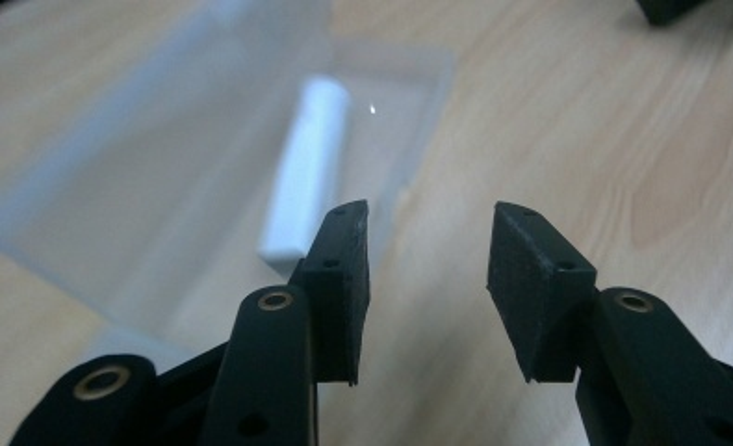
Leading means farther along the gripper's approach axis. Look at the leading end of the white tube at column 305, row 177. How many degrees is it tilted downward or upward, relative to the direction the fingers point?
42° up.
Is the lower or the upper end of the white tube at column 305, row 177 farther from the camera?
Upper.
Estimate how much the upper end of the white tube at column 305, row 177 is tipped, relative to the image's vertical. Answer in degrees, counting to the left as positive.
-16
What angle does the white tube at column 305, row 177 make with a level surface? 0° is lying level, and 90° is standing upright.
2°.
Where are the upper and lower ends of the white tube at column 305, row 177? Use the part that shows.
column 333, row 79 and column 277, row 272
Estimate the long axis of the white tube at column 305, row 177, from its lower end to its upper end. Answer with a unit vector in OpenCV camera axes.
[0.16, -0.86, 0.49]
